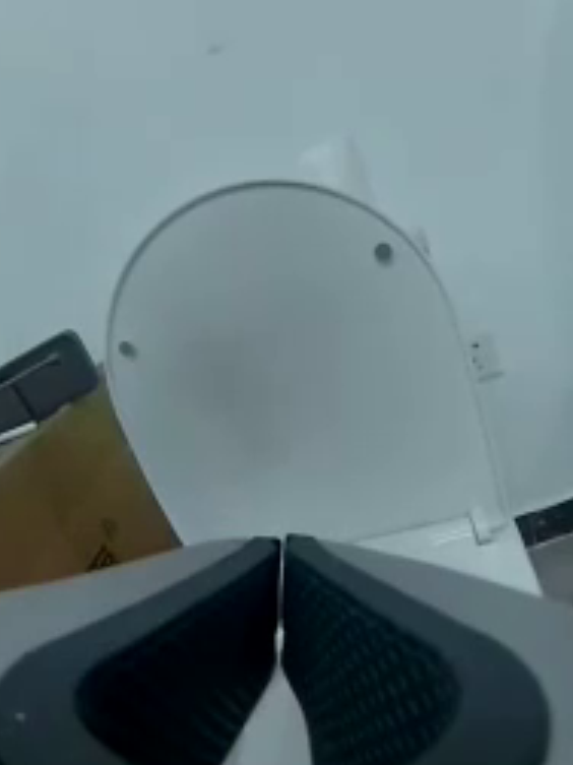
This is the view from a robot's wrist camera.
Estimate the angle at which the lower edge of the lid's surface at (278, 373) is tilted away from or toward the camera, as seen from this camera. away by 21 degrees
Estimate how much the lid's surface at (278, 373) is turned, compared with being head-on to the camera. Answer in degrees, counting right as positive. -13
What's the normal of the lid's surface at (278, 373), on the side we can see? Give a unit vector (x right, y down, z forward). x=-0.20, y=0.36, z=-0.91
